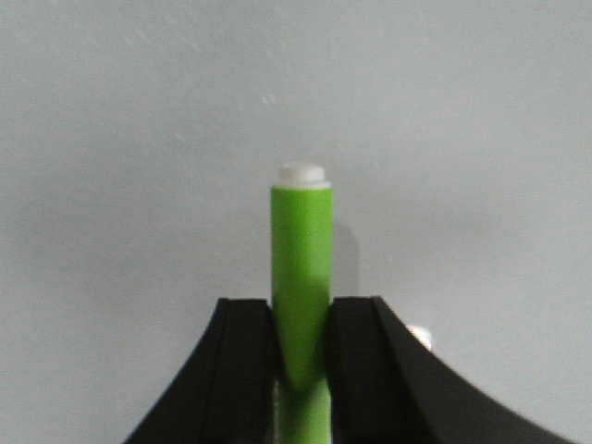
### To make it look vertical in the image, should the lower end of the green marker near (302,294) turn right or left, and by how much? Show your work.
Ends: lower (303,443); upper (300,163)
Result: Turn it 1° left.

